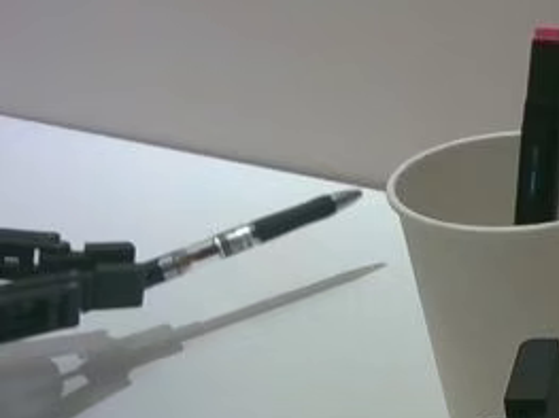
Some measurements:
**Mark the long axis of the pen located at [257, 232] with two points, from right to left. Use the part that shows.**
[360, 193] and [142, 275]

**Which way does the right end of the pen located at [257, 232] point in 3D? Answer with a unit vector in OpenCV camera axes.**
[0.90, -0.36, 0.26]

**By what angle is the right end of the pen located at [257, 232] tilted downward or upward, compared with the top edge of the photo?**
Upward by 21 degrees.

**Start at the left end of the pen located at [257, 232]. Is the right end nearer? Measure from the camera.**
Nope.

